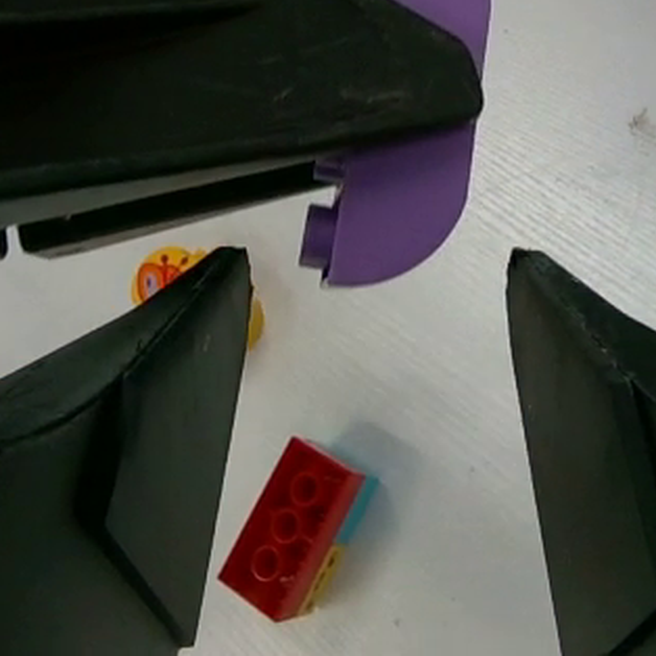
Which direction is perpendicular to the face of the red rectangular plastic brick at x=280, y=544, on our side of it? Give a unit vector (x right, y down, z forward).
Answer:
[-0.37, -0.24, -0.90]
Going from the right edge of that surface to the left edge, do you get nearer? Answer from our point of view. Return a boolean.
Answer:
False
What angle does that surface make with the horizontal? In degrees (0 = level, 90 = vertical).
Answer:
3 deg
